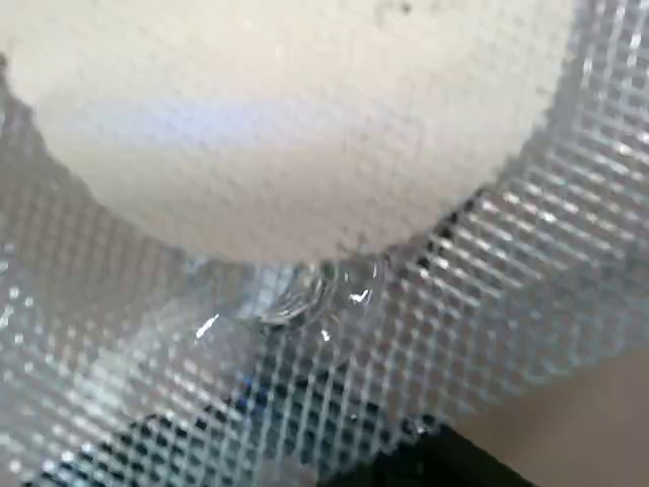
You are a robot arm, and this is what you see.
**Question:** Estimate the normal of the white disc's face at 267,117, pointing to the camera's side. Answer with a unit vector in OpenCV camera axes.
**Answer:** [-0.07, -0.04, -1.00]

